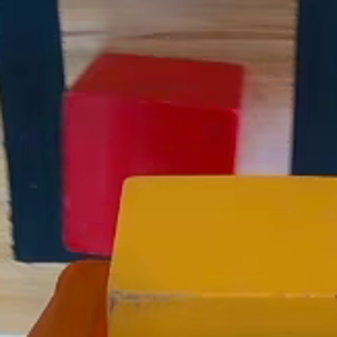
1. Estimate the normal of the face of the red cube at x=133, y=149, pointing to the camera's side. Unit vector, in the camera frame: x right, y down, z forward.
(-0.13, 0.31, -0.94)
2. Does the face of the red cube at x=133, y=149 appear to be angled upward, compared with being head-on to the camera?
no
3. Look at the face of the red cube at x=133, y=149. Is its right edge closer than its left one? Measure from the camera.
yes
